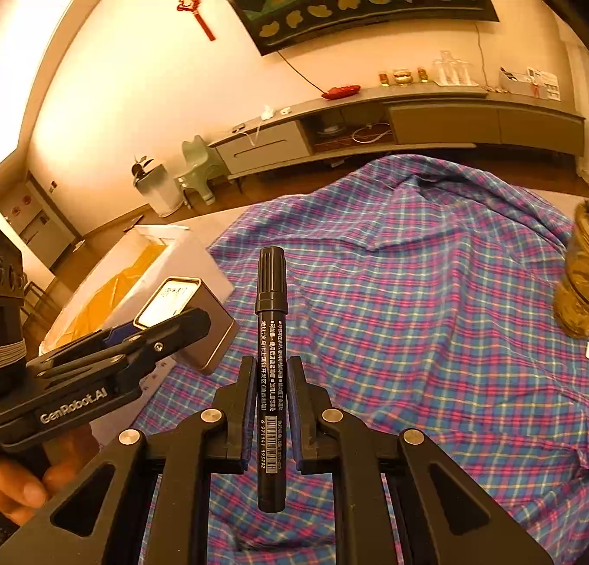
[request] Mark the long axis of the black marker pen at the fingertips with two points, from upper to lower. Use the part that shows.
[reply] (271, 246) and (273, 513)
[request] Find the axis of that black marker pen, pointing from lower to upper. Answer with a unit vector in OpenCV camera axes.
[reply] x=-0.05, y=-0.88, z=0.47
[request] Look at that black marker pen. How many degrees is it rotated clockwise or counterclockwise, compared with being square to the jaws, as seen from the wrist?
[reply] counterclockwise by 1°
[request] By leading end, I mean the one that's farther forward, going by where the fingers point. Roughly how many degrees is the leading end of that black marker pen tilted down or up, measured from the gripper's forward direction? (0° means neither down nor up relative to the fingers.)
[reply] up by 49°
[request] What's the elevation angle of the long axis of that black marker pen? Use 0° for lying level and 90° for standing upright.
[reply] 16°
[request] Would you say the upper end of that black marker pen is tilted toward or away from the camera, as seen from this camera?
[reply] away from the camera
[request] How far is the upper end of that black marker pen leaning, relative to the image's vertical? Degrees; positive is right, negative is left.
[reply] 0
